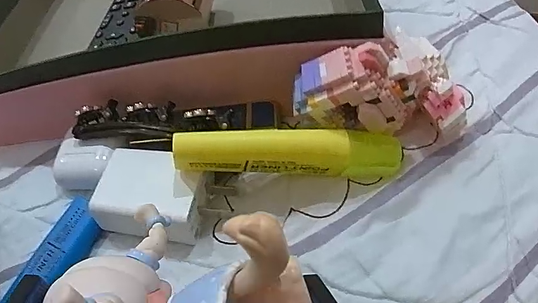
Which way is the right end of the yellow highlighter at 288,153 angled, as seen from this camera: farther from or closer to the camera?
farther

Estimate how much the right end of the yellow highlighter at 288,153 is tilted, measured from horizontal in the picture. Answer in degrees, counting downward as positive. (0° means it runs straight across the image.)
2

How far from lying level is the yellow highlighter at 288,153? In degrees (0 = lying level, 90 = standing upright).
14 degrees

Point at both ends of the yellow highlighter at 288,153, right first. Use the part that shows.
403,157 and 171,151

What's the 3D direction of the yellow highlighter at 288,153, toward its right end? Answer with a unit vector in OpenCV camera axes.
[0.99, 0.02, 0.15]

